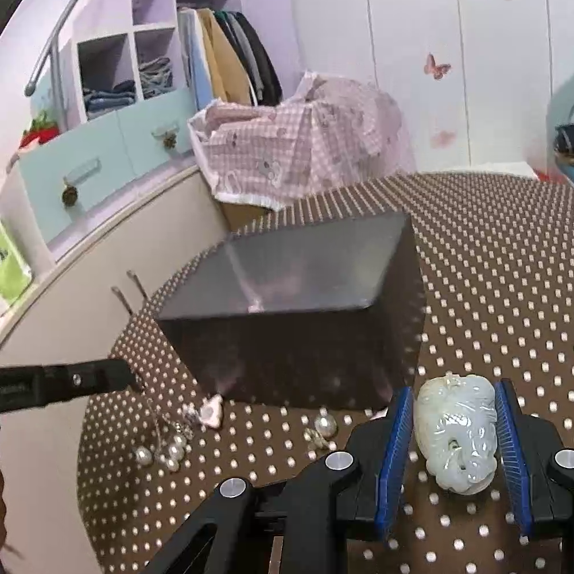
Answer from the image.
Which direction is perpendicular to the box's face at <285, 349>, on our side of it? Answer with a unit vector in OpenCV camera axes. x=-0.40, y=0.56, z=-0.72
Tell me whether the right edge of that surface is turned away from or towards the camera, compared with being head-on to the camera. towards
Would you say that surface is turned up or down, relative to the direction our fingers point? down
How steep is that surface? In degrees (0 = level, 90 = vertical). 89 degrees
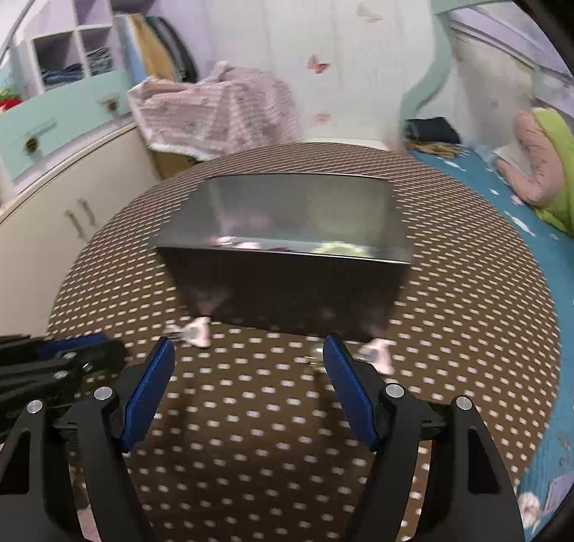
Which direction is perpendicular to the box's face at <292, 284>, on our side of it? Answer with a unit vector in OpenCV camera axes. x=-0.18, y=0.69, z=-0.70
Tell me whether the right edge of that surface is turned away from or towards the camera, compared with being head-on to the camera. towards
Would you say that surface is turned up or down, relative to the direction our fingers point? down
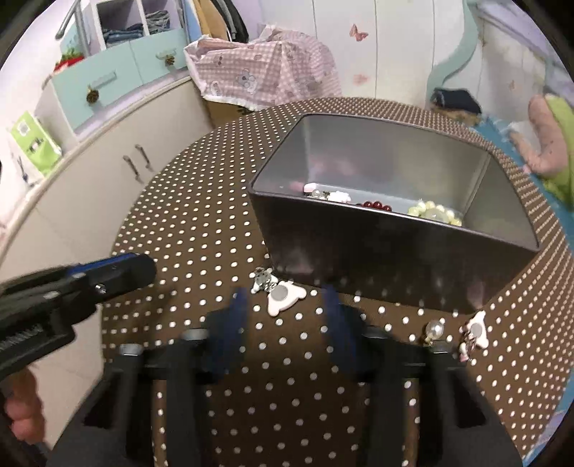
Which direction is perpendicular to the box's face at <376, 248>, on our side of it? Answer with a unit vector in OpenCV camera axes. x=-0.35, y=0.73, z=-0.58
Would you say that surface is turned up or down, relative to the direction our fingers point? down
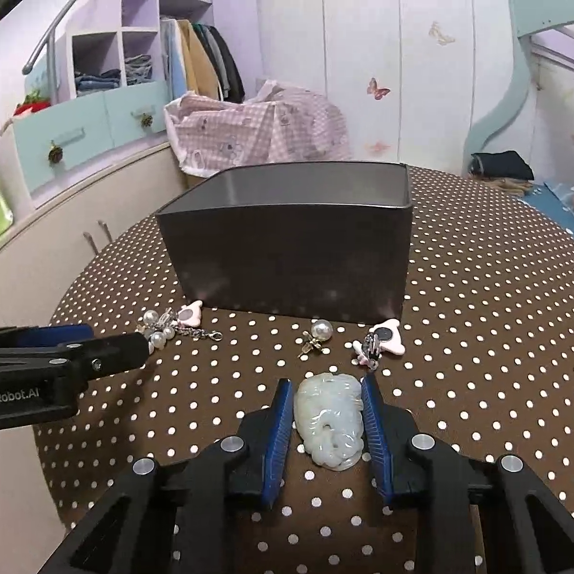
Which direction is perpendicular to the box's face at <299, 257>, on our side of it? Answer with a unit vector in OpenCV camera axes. x=-0.31, y=0.59, z=-0.75
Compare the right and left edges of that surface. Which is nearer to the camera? right
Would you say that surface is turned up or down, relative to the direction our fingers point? down
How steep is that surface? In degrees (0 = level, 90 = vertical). 90 degrees
